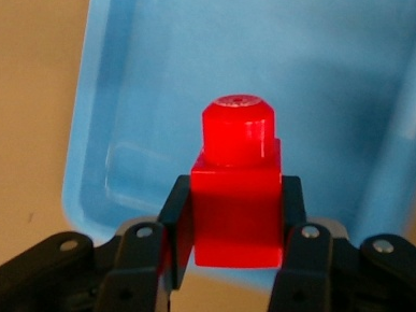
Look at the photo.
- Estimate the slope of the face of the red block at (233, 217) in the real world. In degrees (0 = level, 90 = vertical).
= 4 degrees.
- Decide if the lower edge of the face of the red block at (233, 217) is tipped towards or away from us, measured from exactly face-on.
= Away.
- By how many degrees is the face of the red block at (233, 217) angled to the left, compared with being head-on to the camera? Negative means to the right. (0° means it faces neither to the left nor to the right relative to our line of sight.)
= 8
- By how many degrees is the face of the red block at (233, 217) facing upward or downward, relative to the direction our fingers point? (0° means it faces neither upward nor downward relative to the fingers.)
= 4 degrees down.
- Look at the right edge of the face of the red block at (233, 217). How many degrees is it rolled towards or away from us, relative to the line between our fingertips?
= 3 degrees towards.
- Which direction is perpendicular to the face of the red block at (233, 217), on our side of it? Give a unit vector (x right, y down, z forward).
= (-0.17, 0.38, -0.91)
